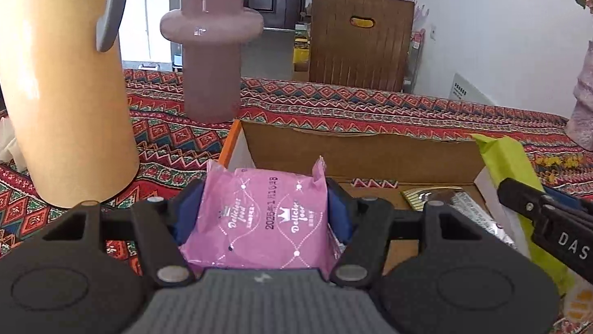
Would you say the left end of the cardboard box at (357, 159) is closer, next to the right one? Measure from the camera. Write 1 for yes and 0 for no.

1

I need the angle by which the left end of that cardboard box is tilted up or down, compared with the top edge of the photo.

6° up

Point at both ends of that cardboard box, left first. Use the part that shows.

(221, 142) and (491, 171)

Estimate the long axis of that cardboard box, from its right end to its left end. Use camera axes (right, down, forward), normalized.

(-0.99, -0.13, -0.07)

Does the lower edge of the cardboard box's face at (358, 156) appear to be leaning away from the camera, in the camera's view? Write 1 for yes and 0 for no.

1

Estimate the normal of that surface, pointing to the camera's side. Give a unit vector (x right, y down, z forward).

(-0.02, 0.62, -0.78)

